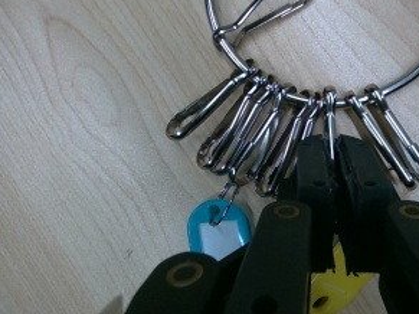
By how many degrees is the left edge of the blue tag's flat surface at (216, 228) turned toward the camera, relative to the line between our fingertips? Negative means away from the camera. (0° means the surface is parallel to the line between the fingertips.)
0
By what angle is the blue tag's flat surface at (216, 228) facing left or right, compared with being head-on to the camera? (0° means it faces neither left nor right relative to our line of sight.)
Left by 15 degrees.
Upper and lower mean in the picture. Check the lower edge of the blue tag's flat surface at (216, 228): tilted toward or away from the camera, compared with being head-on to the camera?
Away from the camera.
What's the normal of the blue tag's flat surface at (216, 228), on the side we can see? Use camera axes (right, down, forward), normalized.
(-0.27, 0.10, -0.96)
